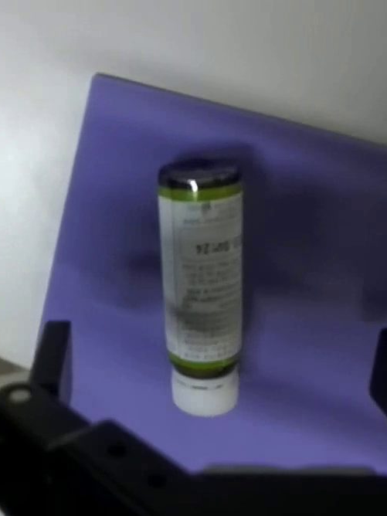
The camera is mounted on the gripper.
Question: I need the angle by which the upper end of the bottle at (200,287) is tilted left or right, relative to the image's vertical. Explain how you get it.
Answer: Ends: upper (198,159); lower (201,415)
Result: 1° left

